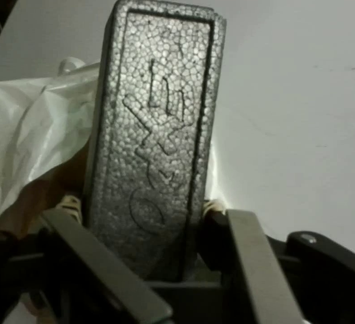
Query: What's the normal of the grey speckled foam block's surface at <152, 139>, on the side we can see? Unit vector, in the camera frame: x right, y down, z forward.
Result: x=0.35, y=0.06, z=-0.93
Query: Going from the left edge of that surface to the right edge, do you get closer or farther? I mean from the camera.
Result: Farther.
